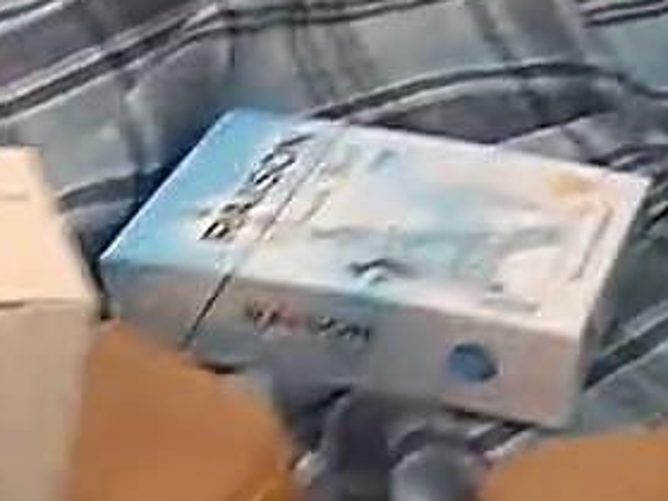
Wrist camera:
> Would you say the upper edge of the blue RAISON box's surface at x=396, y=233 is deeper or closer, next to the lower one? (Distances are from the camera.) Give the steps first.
Normal (right, down, forward): x=-0.03, y=-0.81, z=-0.58
Result: deeper
